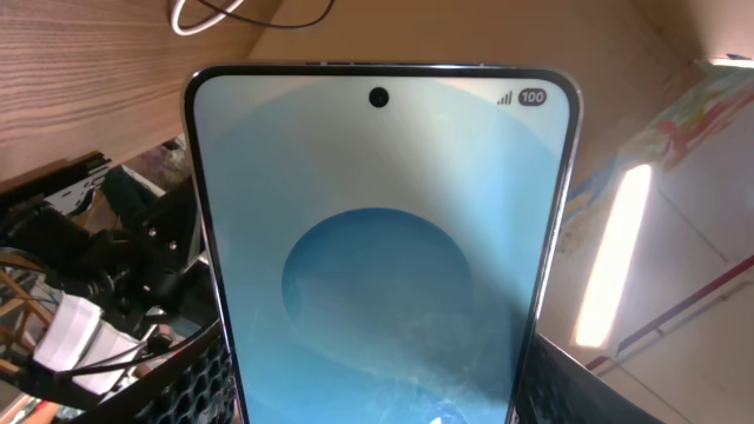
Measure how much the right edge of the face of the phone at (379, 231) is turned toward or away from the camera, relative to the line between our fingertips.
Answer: 0°.
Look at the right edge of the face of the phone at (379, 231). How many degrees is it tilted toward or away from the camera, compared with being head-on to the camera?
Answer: 0°.
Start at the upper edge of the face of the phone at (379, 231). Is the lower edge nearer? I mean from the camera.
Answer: Nope.
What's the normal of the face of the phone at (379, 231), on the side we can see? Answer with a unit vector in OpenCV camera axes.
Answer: x=-0.01, y=0.36, z=-0.93
